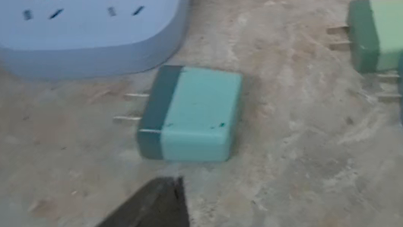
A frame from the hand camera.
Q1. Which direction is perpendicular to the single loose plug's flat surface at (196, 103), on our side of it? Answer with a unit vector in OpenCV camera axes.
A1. (-0.03, -0.52, -0.85)

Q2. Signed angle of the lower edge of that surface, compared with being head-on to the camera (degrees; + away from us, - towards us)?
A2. -32

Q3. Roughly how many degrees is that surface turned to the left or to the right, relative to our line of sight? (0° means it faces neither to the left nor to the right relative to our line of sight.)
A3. 3° to the left

